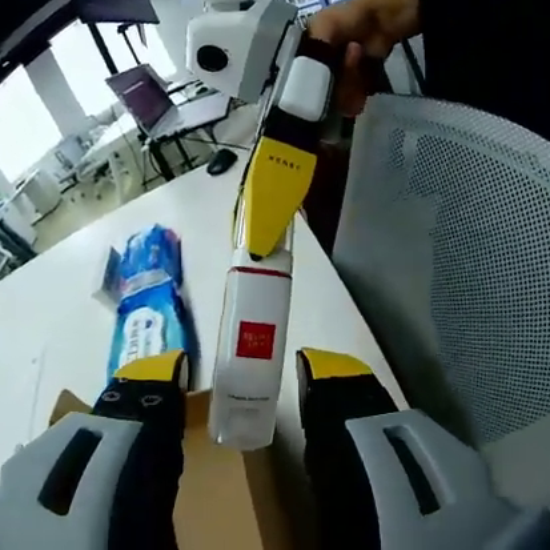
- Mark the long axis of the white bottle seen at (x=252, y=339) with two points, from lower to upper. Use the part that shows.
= (x=235, y=449) and (x=267, y=227)
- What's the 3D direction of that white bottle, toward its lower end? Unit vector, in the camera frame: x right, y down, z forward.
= [-0.11, 0.98, -0.16]
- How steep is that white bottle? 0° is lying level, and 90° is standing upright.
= 27°
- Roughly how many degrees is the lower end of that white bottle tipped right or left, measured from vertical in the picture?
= 8° left
